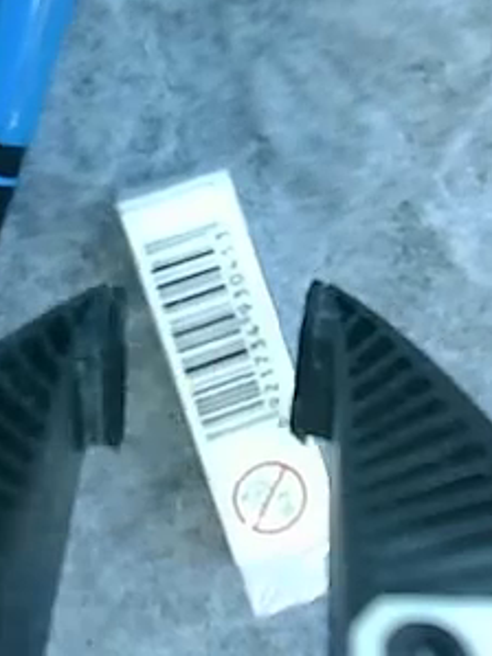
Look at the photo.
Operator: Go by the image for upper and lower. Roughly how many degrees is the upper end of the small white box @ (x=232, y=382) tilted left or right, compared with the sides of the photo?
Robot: 17 degrees left.
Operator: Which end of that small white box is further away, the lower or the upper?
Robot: Lower.
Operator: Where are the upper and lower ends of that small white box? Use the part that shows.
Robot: (x=173, y=183) and (x=299, y=604)
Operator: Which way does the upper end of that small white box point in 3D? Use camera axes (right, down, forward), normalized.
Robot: x=-0.27, y=-0.92, z=-0.29
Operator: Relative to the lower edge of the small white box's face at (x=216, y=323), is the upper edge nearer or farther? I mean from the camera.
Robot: Nearer.
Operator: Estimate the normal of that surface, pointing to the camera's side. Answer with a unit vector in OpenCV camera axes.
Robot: x=0.13, y=0.21, z=-0.97
